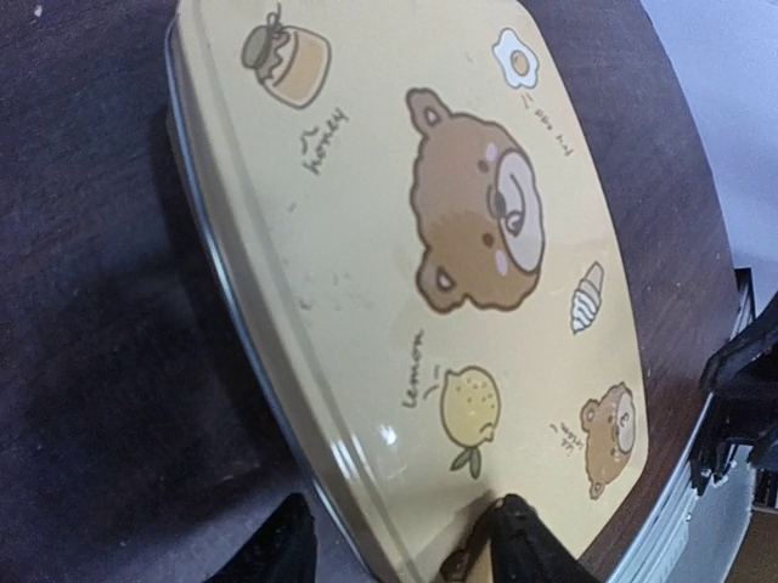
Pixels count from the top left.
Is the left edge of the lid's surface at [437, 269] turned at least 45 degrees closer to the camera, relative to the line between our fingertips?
No.
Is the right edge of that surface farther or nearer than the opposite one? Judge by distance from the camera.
Farther.
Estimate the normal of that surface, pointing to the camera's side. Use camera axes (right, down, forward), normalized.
[0.52, -0.07, -0.85]
